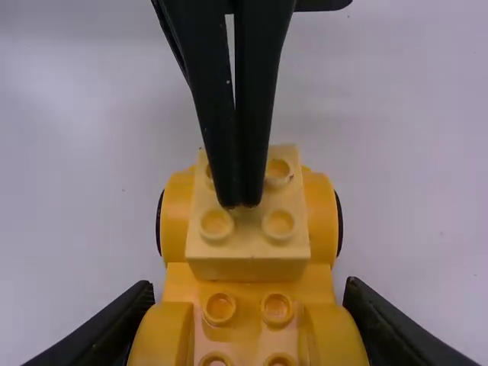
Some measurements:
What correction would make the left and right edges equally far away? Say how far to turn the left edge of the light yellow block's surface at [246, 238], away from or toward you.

turn it 2 deg toward me

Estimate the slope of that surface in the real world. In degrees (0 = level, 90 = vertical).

7 deg

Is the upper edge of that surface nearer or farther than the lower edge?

farther

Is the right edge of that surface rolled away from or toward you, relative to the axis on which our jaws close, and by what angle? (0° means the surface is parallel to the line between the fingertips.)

1 deg toward

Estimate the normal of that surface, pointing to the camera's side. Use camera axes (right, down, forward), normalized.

(-0.03, -0.51, -0.86)

